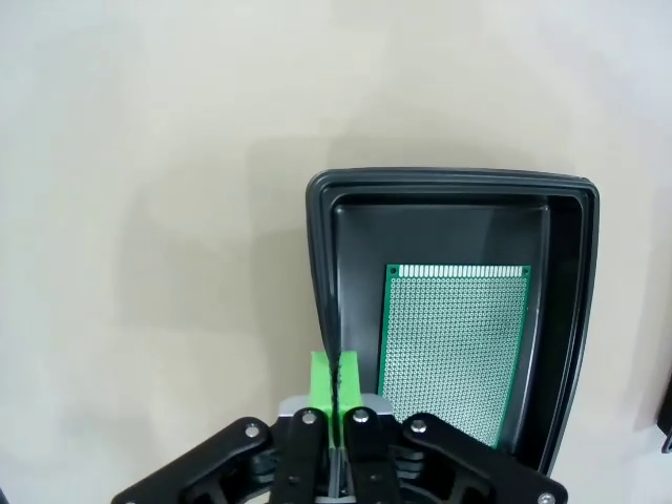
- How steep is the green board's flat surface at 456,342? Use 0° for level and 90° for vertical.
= 1 degree.
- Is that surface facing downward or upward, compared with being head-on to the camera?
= Down.
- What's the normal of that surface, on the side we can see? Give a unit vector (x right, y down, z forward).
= [0.04, 0.17, -0.99]
